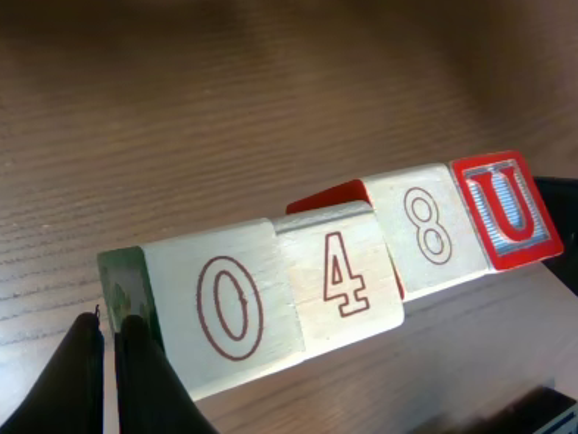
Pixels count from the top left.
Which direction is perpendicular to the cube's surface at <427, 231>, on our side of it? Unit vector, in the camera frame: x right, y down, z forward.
(0.58, -0.22, -0.78)
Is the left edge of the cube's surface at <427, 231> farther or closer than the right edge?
closer
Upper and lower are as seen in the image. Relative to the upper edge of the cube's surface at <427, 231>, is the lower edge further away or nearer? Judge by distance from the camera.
nearer
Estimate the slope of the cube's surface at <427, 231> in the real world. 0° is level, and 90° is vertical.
26°
